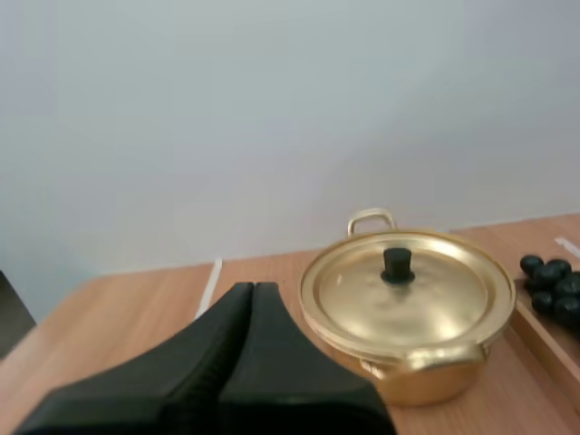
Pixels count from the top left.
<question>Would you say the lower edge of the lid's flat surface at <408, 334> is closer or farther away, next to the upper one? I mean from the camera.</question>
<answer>closer</answer>
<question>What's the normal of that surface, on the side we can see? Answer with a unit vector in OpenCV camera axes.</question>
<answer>[-0.17, -0.90, -0.41]</answer>
